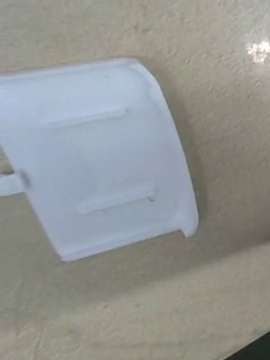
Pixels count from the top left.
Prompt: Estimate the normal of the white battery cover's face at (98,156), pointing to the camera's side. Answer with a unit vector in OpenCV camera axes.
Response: (0.04, 0.44, -0.90)

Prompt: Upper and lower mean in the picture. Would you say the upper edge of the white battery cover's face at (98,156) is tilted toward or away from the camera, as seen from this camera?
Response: Toward.

